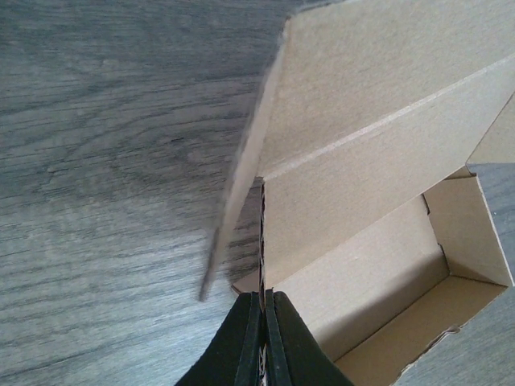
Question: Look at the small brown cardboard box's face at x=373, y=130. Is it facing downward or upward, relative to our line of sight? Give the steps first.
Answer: Normal (right, down, forward): (0.54, 0.66, -0.51)
Result: Down

